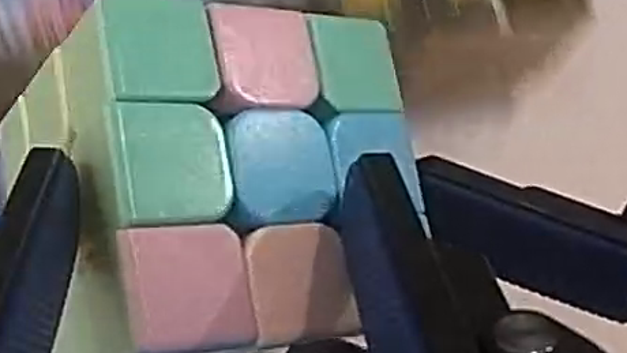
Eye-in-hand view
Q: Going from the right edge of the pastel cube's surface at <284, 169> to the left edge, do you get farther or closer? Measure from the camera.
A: Closer.
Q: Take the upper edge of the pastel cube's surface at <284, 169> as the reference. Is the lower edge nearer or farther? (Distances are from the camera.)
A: Nearer.
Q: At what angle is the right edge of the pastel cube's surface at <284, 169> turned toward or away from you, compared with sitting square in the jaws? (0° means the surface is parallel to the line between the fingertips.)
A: 20 degrees away from me.
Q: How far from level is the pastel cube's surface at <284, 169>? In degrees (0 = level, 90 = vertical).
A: 12 degrees.
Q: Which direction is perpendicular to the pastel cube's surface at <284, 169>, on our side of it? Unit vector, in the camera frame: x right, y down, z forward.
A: [0.46, -0.26, -0.85]
